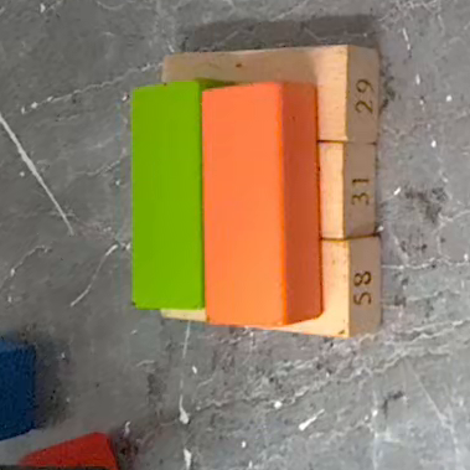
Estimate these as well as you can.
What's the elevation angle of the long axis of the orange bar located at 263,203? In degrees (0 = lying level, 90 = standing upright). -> 1 degree
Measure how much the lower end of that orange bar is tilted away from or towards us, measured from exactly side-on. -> Away by 2 degrees
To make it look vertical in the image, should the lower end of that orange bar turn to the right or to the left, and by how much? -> Turn it right by 1 degree
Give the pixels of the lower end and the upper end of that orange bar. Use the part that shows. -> 262,327 and 264,82
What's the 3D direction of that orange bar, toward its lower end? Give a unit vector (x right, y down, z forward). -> x=0.01, y=1.00, z=0.06
